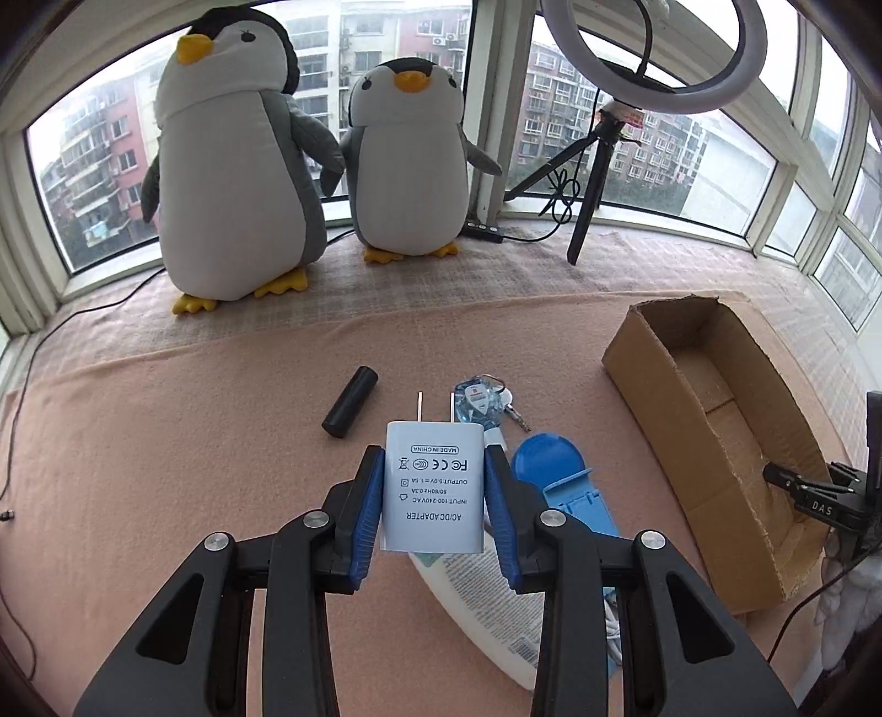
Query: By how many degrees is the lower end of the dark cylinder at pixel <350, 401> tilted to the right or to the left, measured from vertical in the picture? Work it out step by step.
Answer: Ends: lower <330, 435>; upper <370, 368>
Result: 31° left
